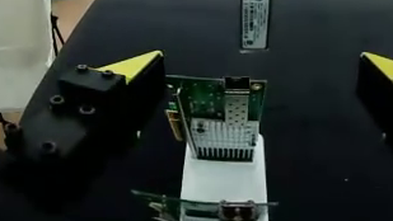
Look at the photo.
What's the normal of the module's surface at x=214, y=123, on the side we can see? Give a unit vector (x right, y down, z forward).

[-0.12, 0.81, -0.57]

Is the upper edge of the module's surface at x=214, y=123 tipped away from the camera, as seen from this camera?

no

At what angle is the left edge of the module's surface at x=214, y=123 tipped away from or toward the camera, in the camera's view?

7 degrees away from the camera

